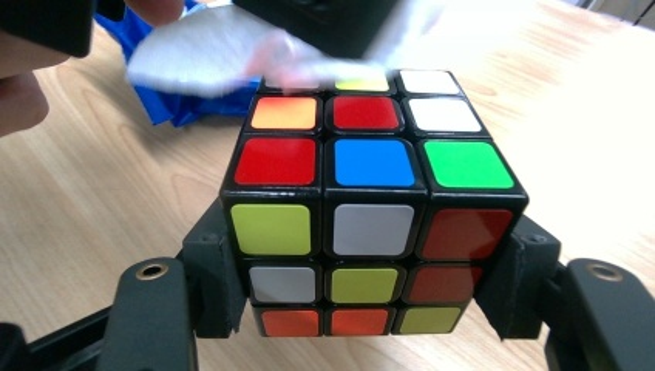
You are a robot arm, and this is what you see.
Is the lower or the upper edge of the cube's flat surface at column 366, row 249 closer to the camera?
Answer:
upper
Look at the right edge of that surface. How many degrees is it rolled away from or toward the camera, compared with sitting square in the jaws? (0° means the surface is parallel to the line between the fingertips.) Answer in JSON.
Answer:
{"direction": "none", "degrees": 0}
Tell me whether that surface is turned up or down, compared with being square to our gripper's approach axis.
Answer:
down
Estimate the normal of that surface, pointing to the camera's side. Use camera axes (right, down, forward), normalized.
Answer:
x=0.01, y=0.66, z=-0.75
